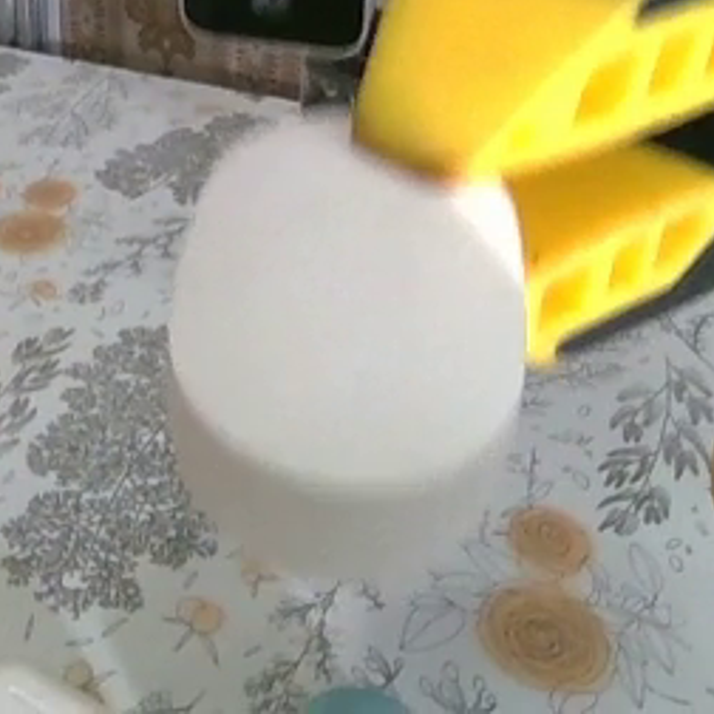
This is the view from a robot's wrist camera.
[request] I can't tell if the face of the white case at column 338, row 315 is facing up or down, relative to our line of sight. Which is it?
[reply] up
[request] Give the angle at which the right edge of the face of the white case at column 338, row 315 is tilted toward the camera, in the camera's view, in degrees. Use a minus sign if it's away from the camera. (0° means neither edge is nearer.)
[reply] -7
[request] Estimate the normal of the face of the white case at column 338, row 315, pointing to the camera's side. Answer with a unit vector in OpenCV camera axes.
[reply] [0.11, -0.56, -0.82]
